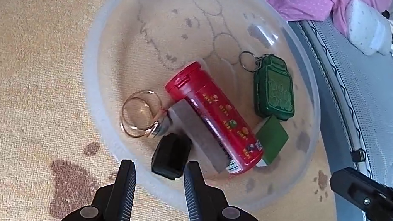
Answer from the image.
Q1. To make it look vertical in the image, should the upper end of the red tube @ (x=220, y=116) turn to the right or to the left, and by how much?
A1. turn it to the right by 39 degrees

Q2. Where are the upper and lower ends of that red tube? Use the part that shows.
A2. (x=181, y=70) and (x=257, y=163)

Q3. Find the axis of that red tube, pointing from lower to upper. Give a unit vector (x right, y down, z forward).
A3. [-0.64, -0.77, 0.00]

